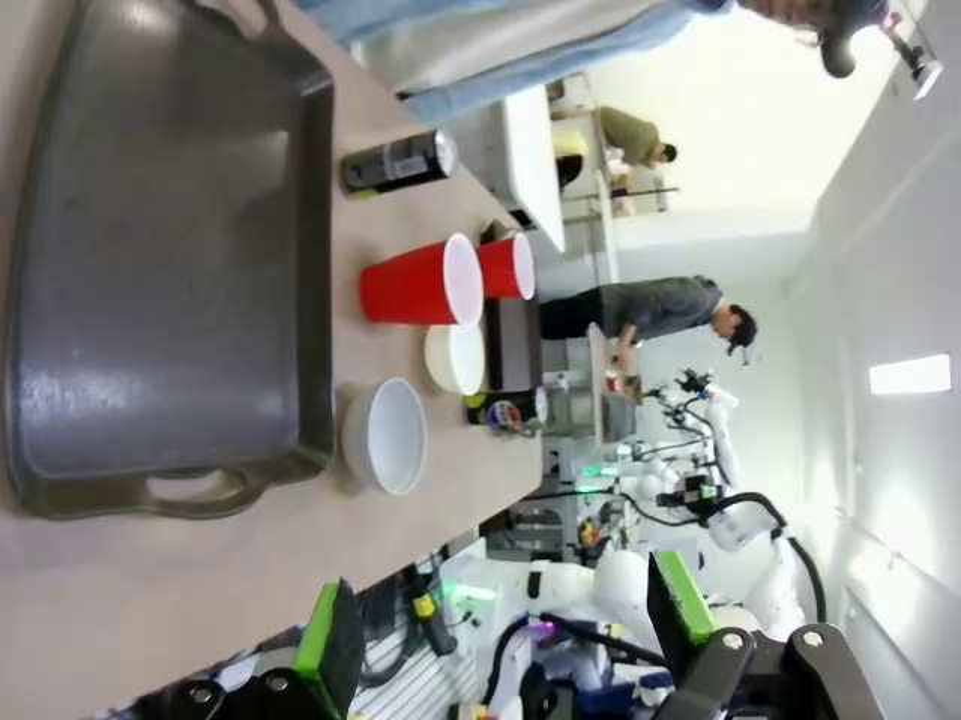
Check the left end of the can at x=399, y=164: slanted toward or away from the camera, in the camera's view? away from the camera
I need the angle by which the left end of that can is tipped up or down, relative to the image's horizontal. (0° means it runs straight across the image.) 16° down
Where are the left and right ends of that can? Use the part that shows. x=342, y=181 and x=455, y=148
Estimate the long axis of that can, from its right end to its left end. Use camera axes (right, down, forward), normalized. (-0.94, 0.13, 0.32)
